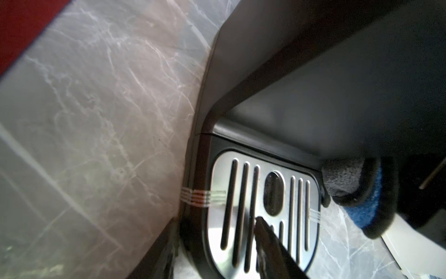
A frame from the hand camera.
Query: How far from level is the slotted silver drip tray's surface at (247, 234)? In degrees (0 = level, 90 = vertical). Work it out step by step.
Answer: Normal (right, down, forward): [0.50, -0.15, -0.85]
Up: [0.50, -0.15, -0.85]
Result: 0°
